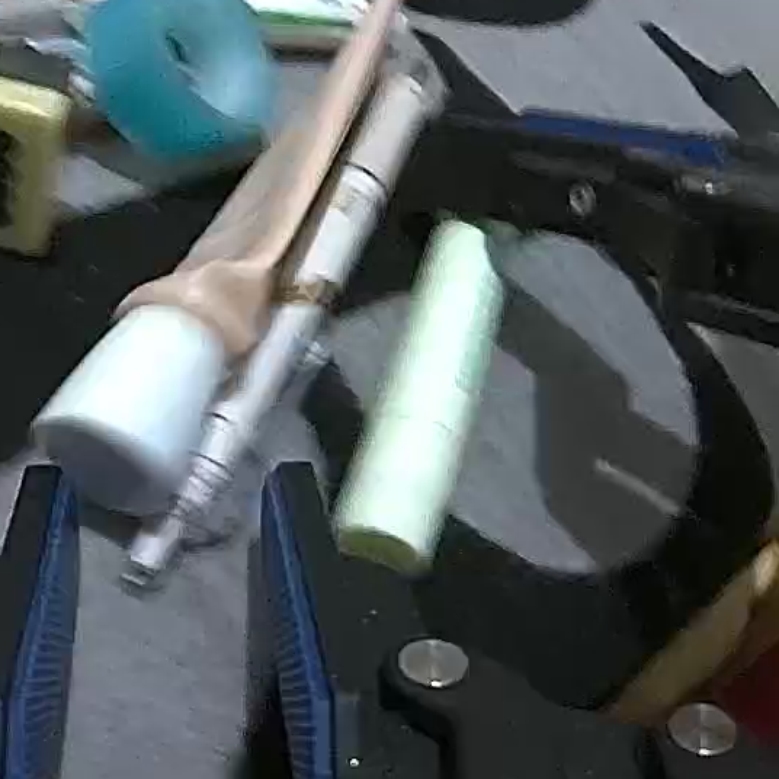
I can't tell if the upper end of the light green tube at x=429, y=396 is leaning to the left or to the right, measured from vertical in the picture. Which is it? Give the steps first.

Ends: upper x=477, y=226; lower x=374, y=564
Result: right

